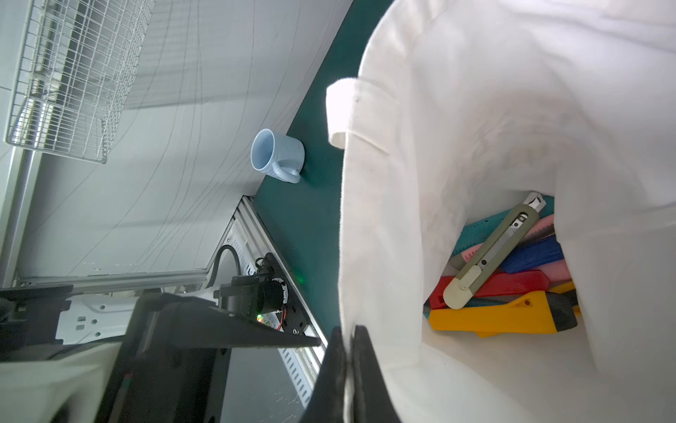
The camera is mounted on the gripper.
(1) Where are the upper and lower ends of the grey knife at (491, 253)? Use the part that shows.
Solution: (541, 194) and (448, 305)
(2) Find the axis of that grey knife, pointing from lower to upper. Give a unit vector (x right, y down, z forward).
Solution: x=0.57, y=-0.80, z=-0.20
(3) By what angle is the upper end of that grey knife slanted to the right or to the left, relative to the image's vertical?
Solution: right by 40 deg
